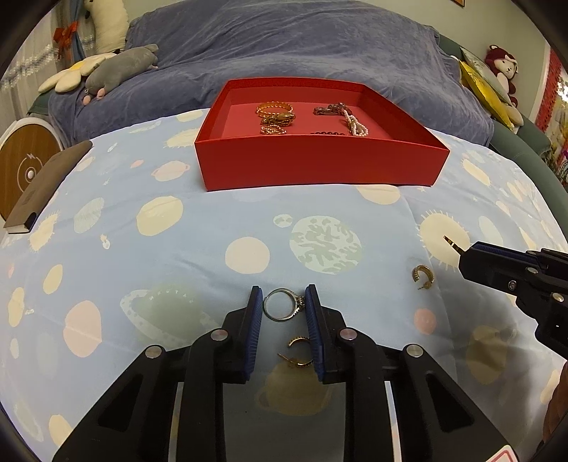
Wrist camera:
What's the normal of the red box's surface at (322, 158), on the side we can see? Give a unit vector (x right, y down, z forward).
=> x=0.11, y=0.78, z=-0.61
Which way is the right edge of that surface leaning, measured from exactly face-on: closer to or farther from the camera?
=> Farther from the camera
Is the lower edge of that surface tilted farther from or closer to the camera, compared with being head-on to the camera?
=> Farther from the camera
